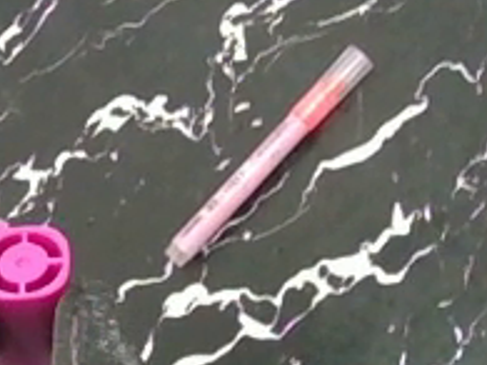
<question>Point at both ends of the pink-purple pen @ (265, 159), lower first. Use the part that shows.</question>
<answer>(170, 262) and (363, 53)</answer>
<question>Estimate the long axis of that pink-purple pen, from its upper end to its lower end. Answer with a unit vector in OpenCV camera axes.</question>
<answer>[-0.68, 0.73, -0.06]</answer>
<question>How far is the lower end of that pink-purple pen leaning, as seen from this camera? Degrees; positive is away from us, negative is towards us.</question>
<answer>-5</answer>
